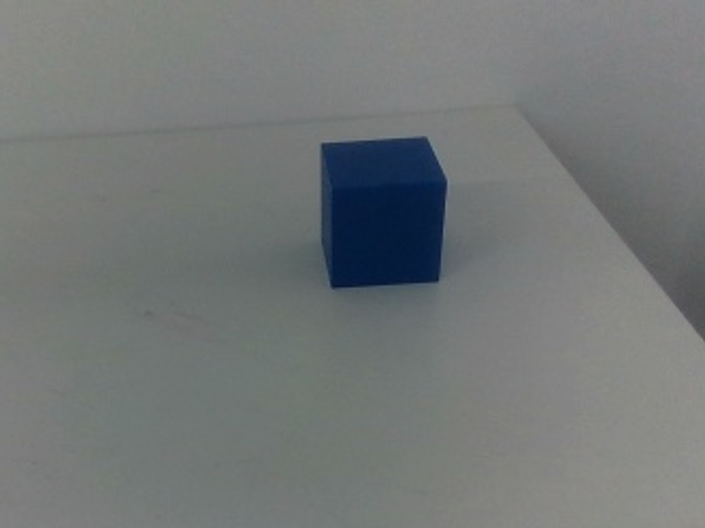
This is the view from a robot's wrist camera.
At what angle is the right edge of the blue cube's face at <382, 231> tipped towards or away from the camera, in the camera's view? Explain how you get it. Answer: Normal (right, down, forward): [0.15, 0.49, -0.86]
Result: 11° away from the camera
